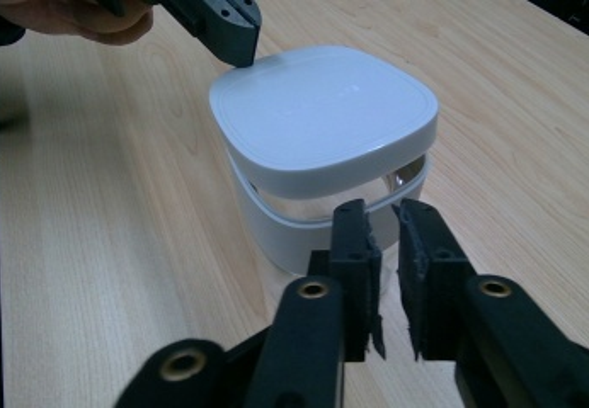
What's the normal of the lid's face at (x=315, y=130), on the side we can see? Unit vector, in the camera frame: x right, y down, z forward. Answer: (-0.07, -0.59, -0.81)
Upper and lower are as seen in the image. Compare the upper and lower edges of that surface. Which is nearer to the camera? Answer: Lower
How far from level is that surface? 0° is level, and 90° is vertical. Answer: 2 degrees
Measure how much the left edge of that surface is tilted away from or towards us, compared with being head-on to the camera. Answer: 1 degree away
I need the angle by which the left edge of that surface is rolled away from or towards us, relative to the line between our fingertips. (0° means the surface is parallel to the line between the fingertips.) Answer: 3 degrees towards
